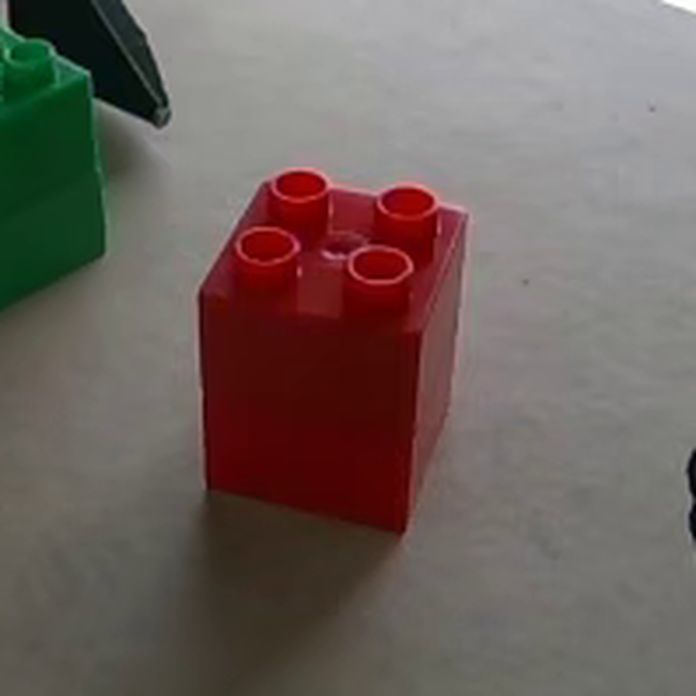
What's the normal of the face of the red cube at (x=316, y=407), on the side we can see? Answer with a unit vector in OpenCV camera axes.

[-0.28, 0.63, -0.72]

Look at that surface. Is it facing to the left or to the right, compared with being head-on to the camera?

left

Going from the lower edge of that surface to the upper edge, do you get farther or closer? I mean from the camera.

closer

